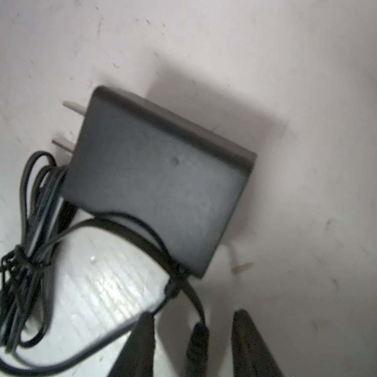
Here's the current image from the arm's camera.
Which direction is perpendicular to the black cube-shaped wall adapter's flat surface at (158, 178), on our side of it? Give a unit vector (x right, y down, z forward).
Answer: (-0.18, 0.01, -0.98)
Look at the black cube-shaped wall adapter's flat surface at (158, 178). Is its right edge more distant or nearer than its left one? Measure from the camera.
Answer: Nearer
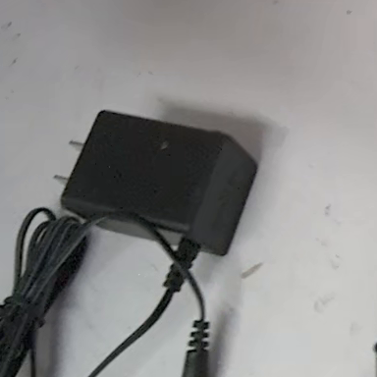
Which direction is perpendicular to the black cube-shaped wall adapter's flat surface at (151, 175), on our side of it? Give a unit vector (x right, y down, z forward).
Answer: (-0.48, -0.38, -0.79)
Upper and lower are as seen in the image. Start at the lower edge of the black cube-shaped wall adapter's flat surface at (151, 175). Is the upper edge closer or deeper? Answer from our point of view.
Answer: Deeper
